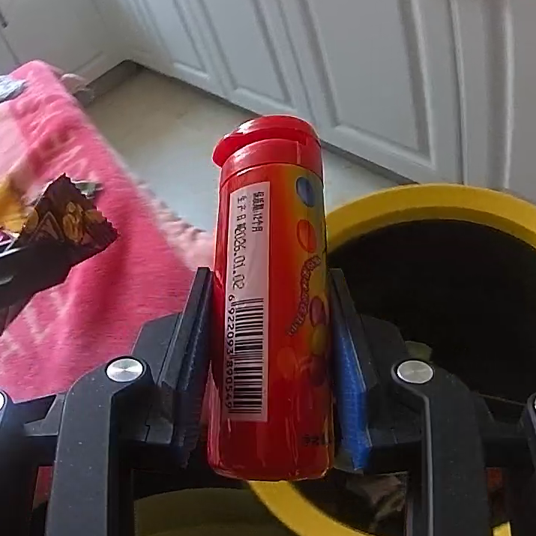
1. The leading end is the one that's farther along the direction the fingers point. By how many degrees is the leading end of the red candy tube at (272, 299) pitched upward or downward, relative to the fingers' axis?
up by 46 deg
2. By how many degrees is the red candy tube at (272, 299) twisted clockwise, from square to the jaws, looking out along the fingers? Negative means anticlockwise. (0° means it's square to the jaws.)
-2
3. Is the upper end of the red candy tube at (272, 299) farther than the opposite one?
yes
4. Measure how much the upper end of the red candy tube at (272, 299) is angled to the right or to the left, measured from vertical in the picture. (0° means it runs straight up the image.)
left by 1 deg
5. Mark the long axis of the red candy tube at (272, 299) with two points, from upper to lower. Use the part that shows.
(267, 115) and (276, 480)
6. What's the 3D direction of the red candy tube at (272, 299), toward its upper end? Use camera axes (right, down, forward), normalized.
[-0.02, -0.95, 0.30]
